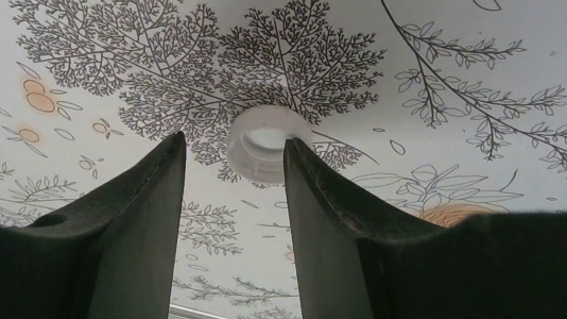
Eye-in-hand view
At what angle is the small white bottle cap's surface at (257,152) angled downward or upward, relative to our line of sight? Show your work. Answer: Normal (right, down, forward): [-0.05, 0.68, -0.73]
Result: 42° down
